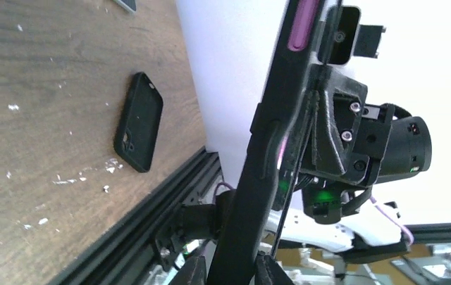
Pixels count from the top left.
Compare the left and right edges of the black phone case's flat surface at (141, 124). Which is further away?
right
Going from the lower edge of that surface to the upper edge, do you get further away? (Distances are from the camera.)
yes
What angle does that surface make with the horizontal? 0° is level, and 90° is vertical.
1 deg
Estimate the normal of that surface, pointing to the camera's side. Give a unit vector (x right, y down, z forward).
[0.95, -0.12, -0.28]
